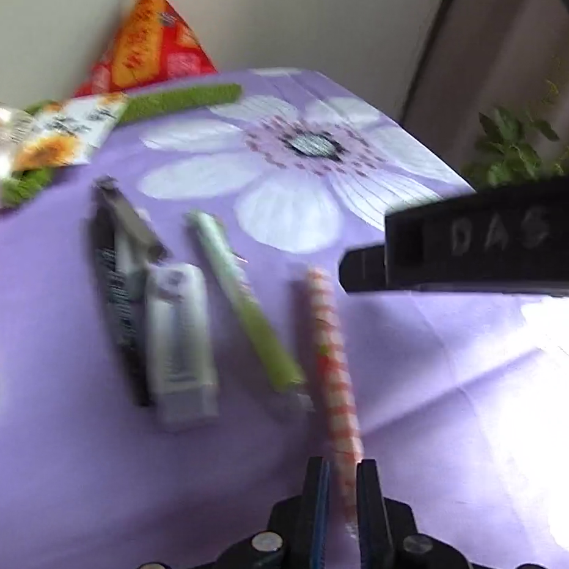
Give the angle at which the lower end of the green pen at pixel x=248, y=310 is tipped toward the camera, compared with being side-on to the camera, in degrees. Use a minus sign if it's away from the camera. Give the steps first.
Ends: lower x=304, y=410; upper x=197, y=208
Axis, upper to lower (right, down, forward): (0.44, 0.71, -0.55)
Result: 37

